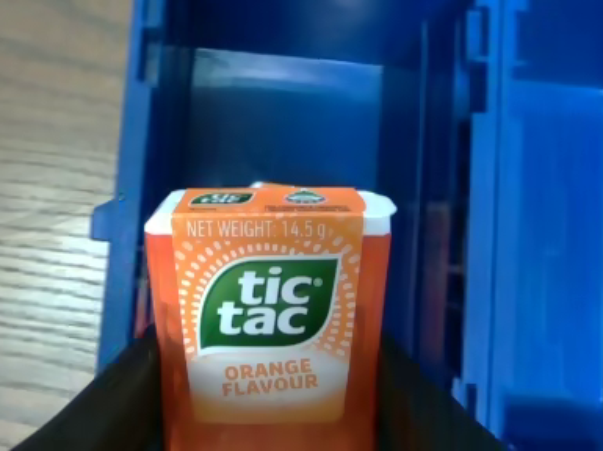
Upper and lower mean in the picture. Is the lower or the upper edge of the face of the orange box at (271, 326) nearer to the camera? The upper edge.
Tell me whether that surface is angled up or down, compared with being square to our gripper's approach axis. Up.
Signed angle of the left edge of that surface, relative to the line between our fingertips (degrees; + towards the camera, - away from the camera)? 1
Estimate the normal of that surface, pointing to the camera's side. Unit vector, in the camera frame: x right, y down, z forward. [0.04, 0.31, -0.95]
